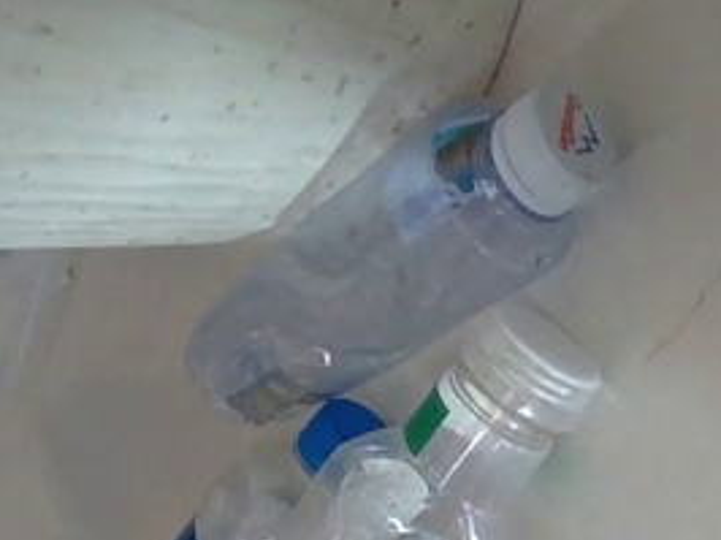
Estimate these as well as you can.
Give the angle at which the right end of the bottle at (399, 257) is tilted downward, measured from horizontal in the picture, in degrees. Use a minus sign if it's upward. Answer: -36
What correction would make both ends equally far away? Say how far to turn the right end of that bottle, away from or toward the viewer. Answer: Turn it away from the viewer by 41°
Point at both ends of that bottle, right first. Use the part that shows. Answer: (594, 114) and (208, 397)
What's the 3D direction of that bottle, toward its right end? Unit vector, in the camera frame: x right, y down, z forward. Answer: [0.60, -0.45, -0.66]
